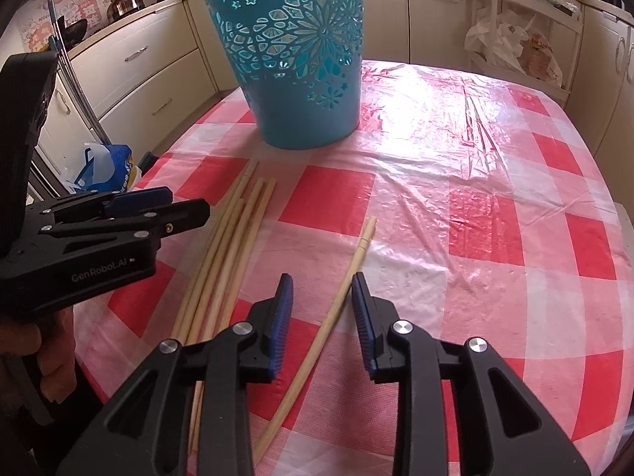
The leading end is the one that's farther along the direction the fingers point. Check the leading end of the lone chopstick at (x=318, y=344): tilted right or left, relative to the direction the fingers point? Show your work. Ends: upper (x=375, y=217); lower (x=253, y=462)
Axis, lower to upper (right, down, forward): [0.43, -0.78, 0.46]
Fingers: [0.02, -0.32, 0.95]
Result: Right.
